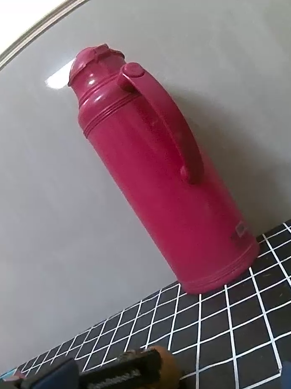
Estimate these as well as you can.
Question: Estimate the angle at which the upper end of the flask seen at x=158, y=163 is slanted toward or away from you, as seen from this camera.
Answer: 1° toward.

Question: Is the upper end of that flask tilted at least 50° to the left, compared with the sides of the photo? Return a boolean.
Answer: False

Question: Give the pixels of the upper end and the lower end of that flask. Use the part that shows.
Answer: x=86, y=47 and x=225, y=285

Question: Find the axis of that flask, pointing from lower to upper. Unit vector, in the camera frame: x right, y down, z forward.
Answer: (-0.51, -0.86, -0.09)

